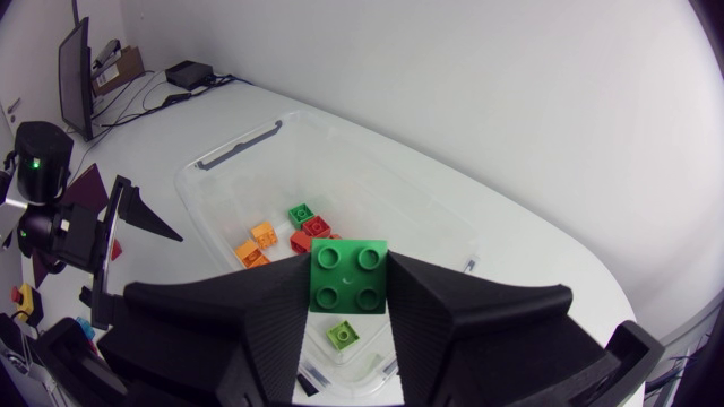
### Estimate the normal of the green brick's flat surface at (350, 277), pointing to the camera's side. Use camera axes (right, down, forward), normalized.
x=0.04, y=-0.11, z=-0.99

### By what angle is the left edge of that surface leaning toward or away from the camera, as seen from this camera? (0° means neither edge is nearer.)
0 degrees

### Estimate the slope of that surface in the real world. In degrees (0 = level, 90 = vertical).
33 degrees

